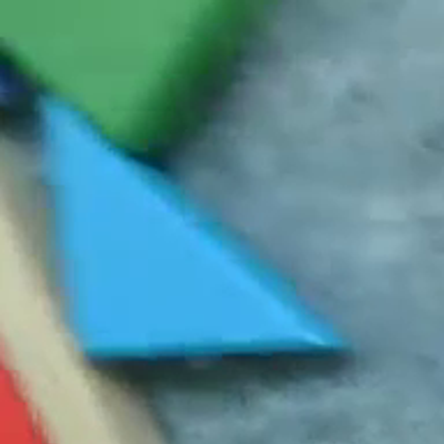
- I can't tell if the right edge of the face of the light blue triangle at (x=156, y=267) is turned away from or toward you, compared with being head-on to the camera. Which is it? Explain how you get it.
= Normal (right, down, forward): [-0.52, -0.04, -0.85]
Result: toward
